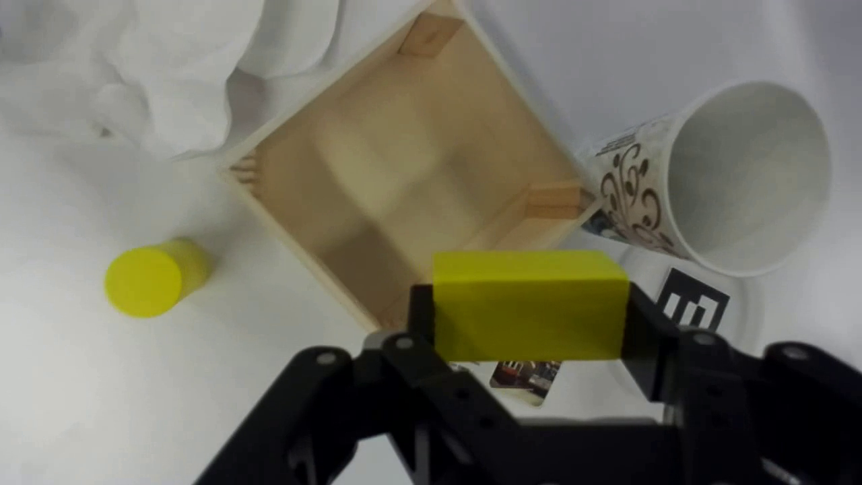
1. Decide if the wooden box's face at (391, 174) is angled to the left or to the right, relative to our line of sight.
right
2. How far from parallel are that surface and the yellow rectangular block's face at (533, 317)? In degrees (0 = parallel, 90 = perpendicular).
17°
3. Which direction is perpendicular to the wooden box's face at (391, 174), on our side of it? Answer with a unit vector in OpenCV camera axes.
x=0.25, y=0.07, z=-0.97
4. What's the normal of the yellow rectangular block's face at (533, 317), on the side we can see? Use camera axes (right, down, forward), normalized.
x=0.04, y=0.28, z=-0.96
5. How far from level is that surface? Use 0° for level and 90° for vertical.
16°
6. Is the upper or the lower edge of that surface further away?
lower
